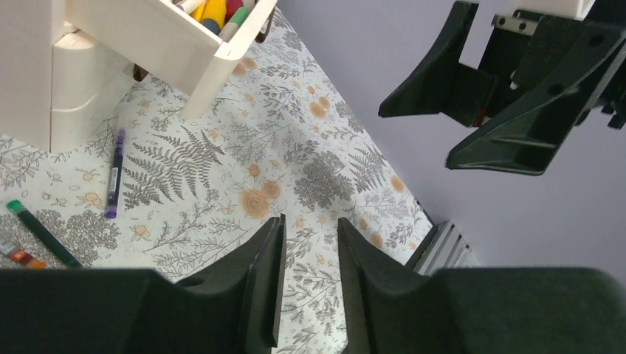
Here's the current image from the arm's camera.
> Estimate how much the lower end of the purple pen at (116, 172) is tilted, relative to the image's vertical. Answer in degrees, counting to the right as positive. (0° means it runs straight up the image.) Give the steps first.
Ends: lower (110, 218); upper (122, 127)
Result: -8
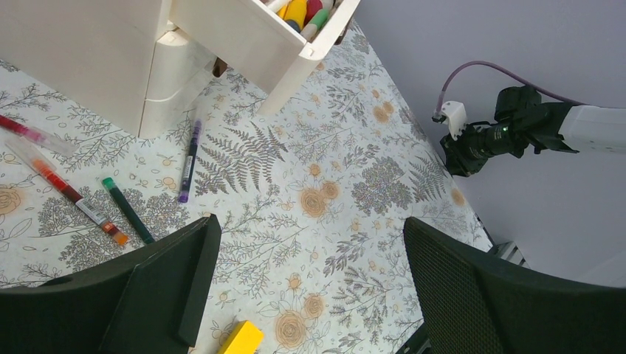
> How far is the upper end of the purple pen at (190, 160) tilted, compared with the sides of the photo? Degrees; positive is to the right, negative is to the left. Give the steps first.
Ends: upper (199, 118); lower (182, 202)
Result: 11
